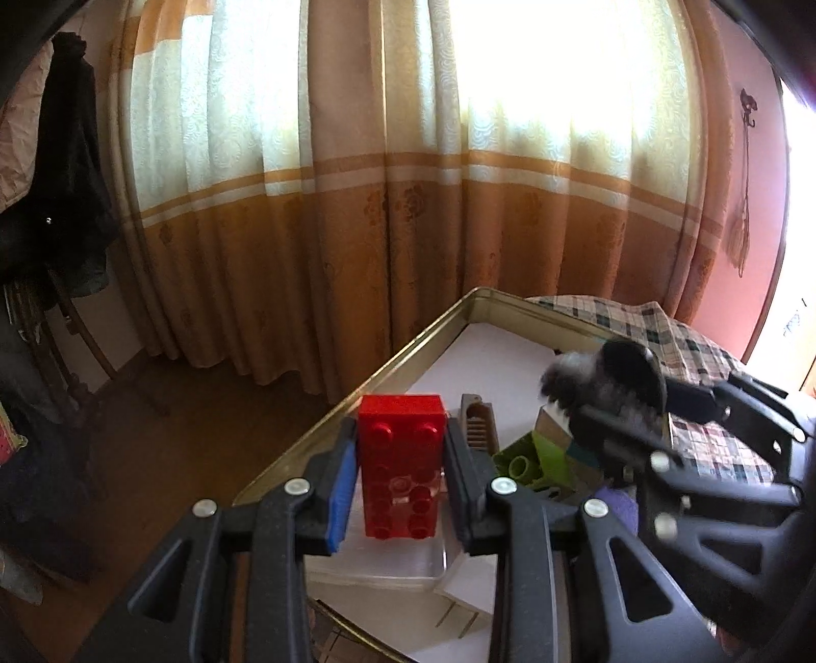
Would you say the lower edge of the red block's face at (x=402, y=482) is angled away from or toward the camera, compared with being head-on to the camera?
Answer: Away from the camera.
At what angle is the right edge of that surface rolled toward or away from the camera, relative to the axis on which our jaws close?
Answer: Toward the camera by 3 degrees.
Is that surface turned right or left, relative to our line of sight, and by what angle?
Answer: Left by 2 degrees.
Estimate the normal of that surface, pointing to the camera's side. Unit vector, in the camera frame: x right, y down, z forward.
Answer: x=-0.01, y=0.11, z=-0.99
